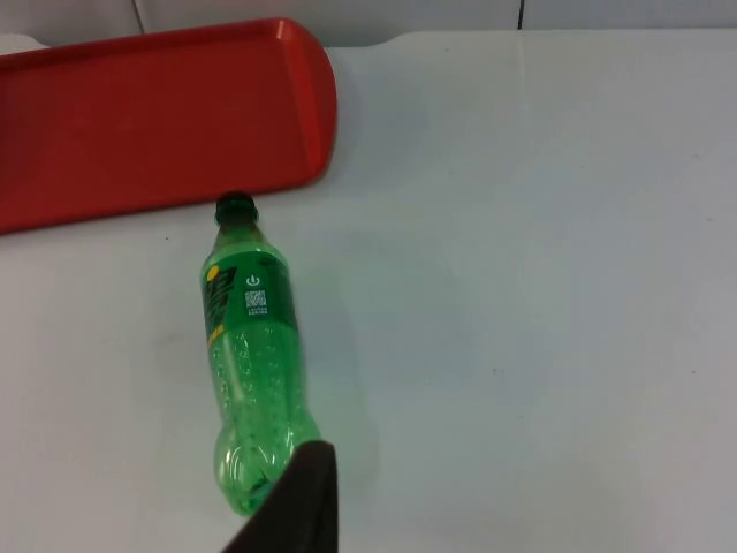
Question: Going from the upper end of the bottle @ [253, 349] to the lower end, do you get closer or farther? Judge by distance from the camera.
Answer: closer

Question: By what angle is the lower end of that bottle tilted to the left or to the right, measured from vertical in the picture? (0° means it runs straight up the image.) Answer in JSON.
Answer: {"direction": "right", "degrees": 5}

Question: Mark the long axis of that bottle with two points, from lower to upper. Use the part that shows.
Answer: [267, 512] and [239, 192]

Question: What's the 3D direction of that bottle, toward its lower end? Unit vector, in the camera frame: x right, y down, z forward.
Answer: (0.17, 0.78, -0.60)

